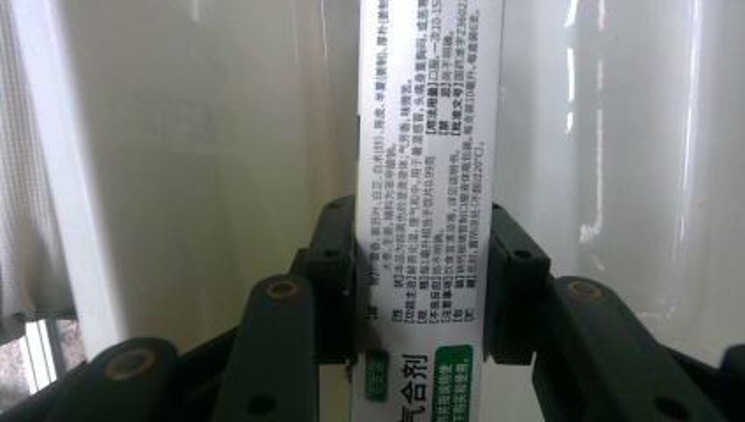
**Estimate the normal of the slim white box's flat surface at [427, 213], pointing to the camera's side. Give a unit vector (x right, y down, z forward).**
x=-0.01, y=0.09, z=-1.00

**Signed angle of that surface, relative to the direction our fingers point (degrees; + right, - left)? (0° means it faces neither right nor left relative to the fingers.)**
-1

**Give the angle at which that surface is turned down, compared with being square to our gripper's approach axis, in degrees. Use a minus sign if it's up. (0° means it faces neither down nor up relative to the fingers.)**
-13

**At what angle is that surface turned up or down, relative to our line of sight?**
Down by 6 degrees.

